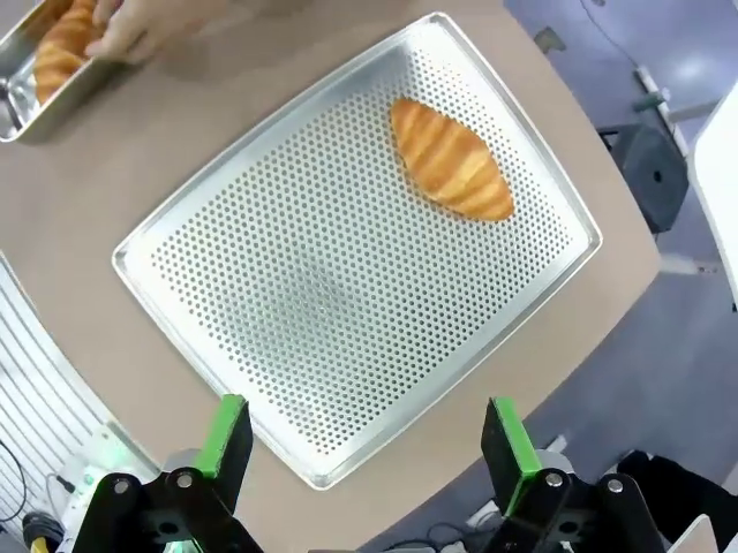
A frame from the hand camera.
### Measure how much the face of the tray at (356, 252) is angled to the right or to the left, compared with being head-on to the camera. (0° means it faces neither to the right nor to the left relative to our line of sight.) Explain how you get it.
Normal (right, down, forward): [0.16, 0.07, -0.98]
Result: 8 degrees to the right

